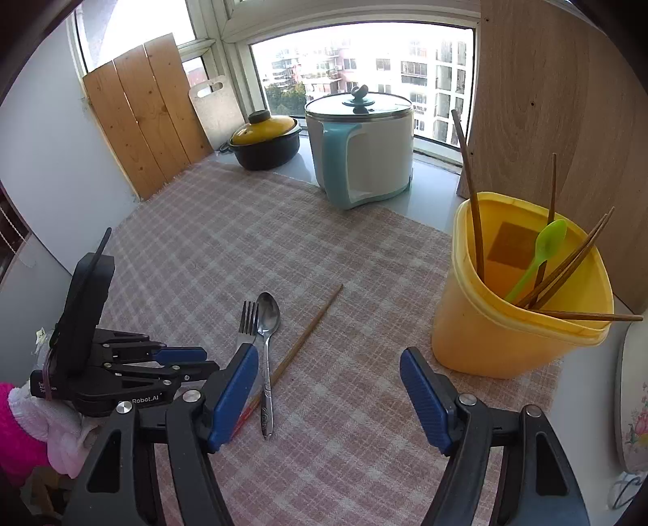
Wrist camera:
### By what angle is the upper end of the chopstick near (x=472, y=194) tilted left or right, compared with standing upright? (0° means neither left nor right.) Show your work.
Ends: upper (x=452, y=109); lower (x=480, y=282)
Axis, lower to upper (right, down, forward): [-0.43, -0.75, -0.51]
Up: [-0.13, -0.63, -0.76]
Result: Left by 23 deg

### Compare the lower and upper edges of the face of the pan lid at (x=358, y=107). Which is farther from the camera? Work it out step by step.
Normal (right, down, forward): [-0.14, -0.63, -0.77]
Result: The upper edge

